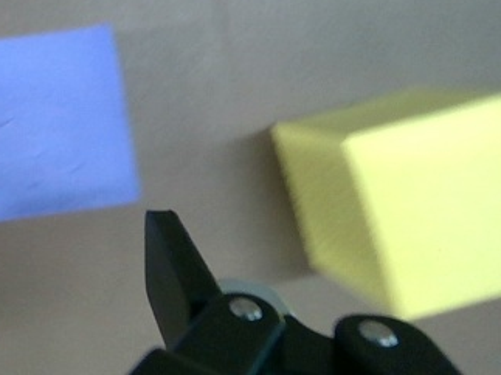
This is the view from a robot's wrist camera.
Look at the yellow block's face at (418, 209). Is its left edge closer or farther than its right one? Closer.
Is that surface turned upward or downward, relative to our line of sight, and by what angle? Down by 9 degrees.
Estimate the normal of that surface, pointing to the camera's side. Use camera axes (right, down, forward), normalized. [0.35, 0.13, -0.93]
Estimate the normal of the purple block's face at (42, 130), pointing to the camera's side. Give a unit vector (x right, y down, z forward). [0.34, 0.16, -0.93]
